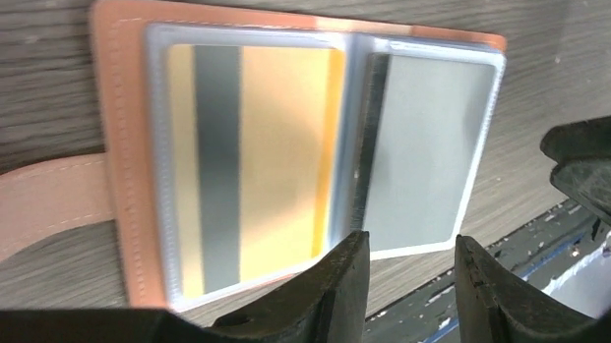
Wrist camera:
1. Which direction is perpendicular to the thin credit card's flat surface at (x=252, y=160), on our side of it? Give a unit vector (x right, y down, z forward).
x=0.42, y=0.43, z=-0.80
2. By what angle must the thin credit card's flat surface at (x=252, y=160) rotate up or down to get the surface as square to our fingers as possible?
turn it 15° down
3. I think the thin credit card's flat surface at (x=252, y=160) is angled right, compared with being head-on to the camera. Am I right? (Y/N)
Y
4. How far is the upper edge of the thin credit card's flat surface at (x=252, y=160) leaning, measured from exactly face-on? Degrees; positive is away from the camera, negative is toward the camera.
-26
